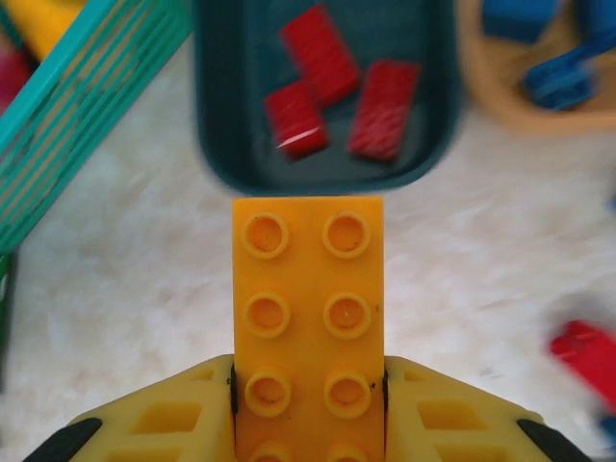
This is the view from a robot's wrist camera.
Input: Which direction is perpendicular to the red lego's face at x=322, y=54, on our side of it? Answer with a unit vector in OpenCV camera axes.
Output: (-0.26, -0.01, -0.97)
